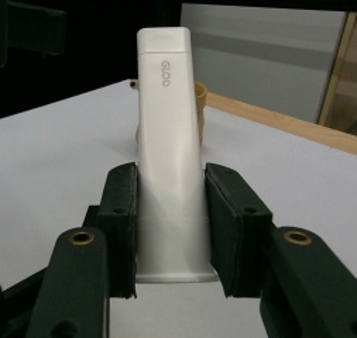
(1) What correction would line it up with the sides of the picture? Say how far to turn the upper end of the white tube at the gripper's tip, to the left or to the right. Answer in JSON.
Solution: {"turn": "right", "degrees": 4}
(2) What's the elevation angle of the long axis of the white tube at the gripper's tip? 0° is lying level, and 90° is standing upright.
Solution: 38 deg
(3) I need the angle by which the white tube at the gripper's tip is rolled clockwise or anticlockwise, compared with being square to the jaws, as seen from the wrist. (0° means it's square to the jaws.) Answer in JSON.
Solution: {"direction": "anticlockwise", "degrees": 2}
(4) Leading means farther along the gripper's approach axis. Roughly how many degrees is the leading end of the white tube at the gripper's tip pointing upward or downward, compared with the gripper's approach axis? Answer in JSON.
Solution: {"direction": "up", "degrees": 53}
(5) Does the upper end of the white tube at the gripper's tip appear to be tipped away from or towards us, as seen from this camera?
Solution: Away
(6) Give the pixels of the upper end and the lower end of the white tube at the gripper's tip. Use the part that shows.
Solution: (162,27) and (178,282)
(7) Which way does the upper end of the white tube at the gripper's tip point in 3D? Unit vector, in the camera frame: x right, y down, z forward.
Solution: x=-0.07, y=-0.94, z=0.33
